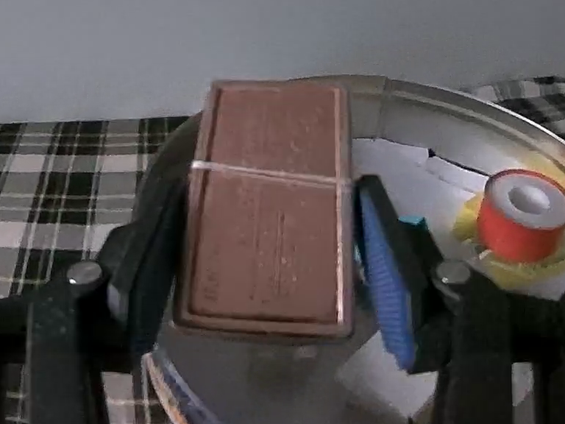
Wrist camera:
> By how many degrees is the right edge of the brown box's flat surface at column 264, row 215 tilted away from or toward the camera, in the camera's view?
2 deg toward
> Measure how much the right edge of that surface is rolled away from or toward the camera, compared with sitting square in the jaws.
2 deg toward
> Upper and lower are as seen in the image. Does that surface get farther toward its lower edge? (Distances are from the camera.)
no
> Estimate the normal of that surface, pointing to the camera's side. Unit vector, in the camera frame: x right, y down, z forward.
[0.01, -0.40, -0.92]
